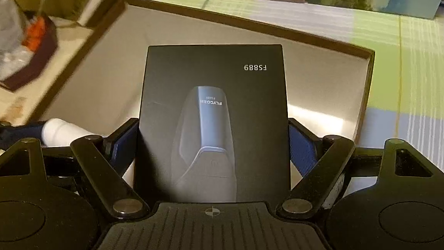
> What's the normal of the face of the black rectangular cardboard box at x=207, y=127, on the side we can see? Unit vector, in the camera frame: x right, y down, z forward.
[-0.05, -0.23, -0.97]
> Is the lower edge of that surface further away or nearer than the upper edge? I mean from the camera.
Nearer.
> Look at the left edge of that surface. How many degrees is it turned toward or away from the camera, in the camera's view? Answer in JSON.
{"direction": "away", "degrees": 5}
